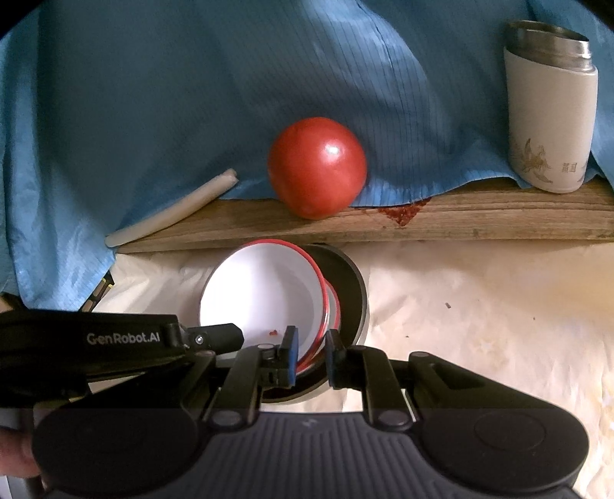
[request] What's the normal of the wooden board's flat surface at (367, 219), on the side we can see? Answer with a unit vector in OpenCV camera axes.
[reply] (-0.41, -0.55, -0.73)
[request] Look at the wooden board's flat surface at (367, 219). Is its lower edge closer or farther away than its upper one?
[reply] closer
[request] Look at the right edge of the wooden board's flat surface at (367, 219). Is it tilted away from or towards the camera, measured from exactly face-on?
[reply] towards
